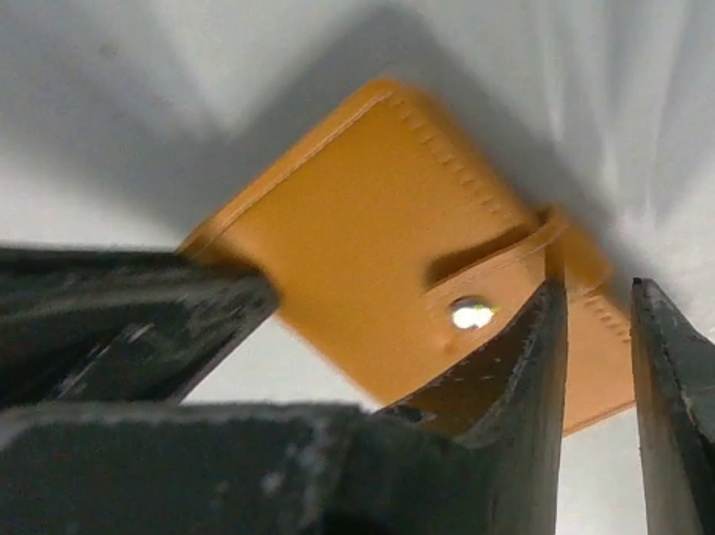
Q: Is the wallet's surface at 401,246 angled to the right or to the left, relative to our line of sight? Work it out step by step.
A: Normal (right, down, forward): [-0.32, 0.62, -0.71]
Result: To the left
